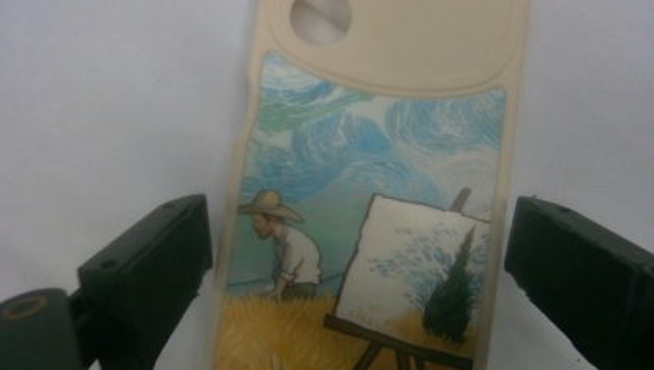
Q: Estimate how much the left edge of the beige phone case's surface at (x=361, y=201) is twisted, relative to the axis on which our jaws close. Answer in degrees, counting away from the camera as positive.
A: -3
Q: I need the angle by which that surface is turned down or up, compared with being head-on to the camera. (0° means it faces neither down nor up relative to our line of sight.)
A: 3° up
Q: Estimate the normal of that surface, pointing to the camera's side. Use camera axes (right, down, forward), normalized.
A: (0.06, -0.10, -0.99)
